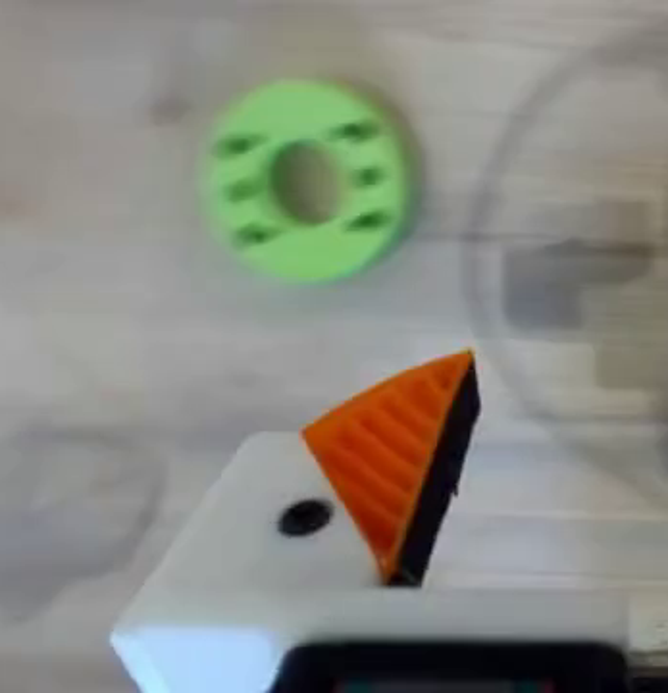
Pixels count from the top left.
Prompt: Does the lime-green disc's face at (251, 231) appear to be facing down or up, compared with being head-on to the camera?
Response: Down.

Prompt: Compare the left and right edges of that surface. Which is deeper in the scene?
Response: The left edge.

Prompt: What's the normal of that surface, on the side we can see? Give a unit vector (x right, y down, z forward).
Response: [-0.35, 0.28, -0.89]

